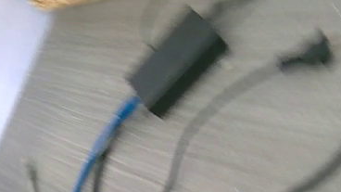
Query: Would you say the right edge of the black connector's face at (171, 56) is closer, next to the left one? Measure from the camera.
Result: Yep.
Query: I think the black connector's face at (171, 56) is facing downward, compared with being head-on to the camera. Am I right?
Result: Nope.
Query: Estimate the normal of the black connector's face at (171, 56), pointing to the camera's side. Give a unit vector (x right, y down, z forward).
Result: (-0.56, -0.43, -0.71)
